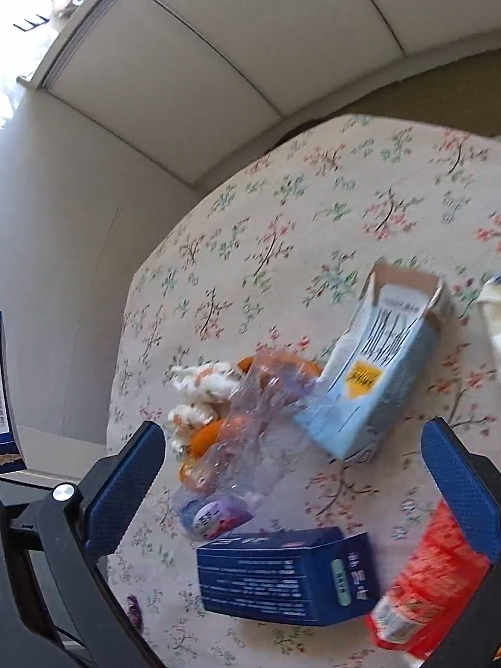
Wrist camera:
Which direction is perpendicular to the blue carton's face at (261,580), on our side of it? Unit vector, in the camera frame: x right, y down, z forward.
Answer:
(-0.66, -0.32, -0.68)
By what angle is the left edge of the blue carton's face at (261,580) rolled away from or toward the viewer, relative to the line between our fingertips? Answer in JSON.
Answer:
{"direction": "away", "degrees": 35}
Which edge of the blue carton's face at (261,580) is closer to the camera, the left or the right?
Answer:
The right edge.
